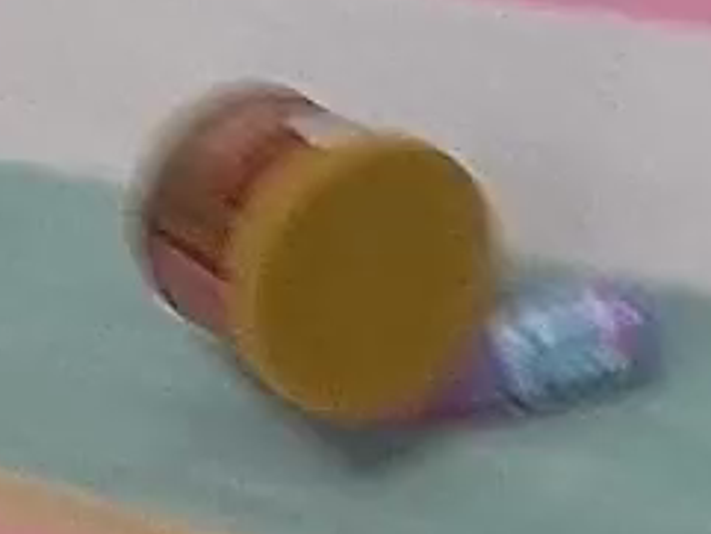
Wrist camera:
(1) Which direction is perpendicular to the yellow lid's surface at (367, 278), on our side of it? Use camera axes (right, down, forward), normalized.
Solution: x=0.45, y=0.29, z=-0.85
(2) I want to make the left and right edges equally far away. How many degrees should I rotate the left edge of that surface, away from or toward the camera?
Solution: Turn it 28 deg away from the camera
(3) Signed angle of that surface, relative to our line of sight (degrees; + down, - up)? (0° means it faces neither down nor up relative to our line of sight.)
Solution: 20
